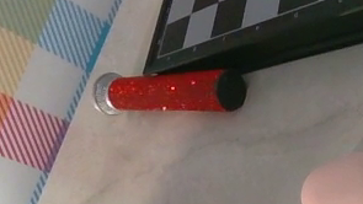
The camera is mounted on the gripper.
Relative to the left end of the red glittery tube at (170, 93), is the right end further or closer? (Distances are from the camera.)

Closer.

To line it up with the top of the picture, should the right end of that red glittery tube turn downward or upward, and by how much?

Turn it 3° down.

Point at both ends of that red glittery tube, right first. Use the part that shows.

(245, 89) and (94, 97)

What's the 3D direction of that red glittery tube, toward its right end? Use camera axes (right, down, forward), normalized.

[0.64, -0.02, -0.77]

